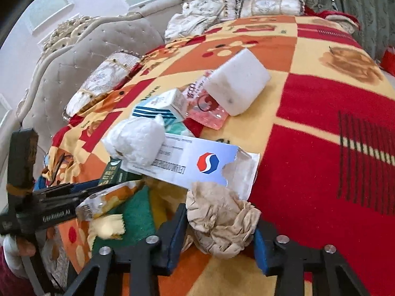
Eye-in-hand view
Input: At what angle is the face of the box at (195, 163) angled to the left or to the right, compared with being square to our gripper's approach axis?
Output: To the left by 18 deg.
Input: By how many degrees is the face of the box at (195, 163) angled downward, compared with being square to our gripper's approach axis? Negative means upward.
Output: -34
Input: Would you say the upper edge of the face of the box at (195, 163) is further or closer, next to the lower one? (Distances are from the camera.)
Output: Further.
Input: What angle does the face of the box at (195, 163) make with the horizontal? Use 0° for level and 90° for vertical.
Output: 13 deg.
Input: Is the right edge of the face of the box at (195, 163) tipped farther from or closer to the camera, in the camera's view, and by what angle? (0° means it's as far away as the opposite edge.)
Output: Closer to the camera by 22 deg.
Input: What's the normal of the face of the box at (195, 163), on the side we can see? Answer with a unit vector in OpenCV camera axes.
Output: x=-0.34, y=-0.42, z=-0.84
